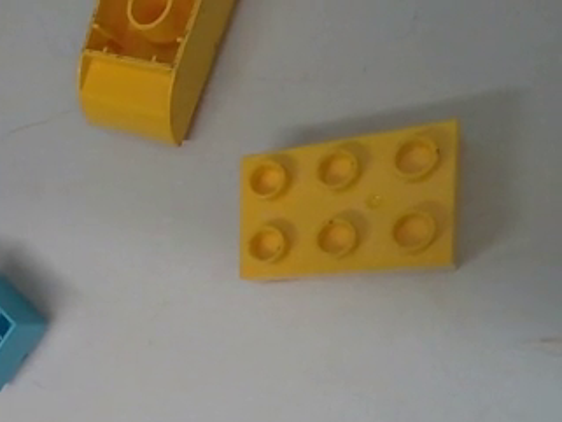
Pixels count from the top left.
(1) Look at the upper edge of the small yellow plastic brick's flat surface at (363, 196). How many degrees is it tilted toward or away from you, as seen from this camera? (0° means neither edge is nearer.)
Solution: 12 degrees away
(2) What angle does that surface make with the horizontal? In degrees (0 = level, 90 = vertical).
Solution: 2 degrees
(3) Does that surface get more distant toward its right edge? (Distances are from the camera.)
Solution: nope
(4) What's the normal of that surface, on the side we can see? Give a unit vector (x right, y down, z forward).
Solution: x=-0.25, y=-0.18, z=-0.95
